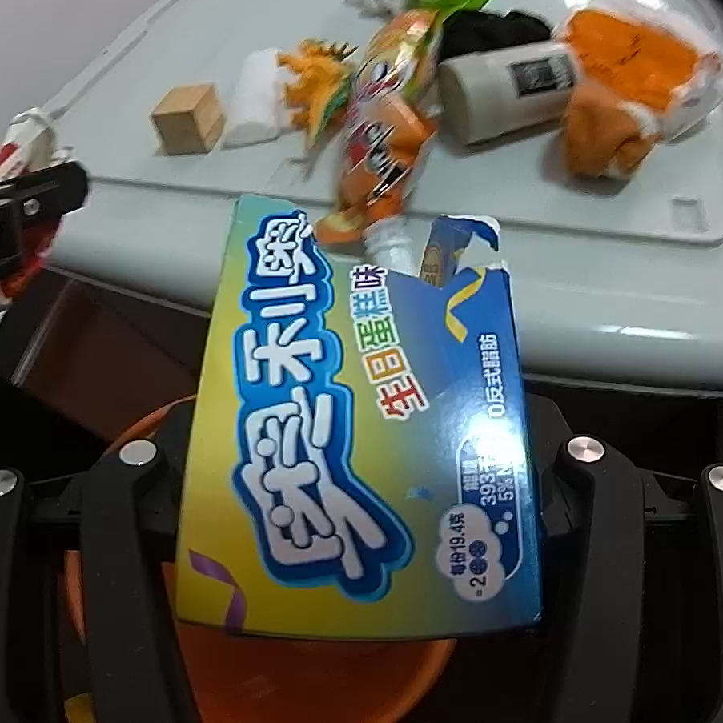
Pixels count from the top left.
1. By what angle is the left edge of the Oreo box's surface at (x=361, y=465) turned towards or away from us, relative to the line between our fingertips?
2° away from us
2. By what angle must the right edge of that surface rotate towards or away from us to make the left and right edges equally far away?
Turn it 2° away from us
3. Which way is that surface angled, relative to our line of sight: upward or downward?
Upward
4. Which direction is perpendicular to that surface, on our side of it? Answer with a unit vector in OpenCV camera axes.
(-0.03, -0.43, -0.90)
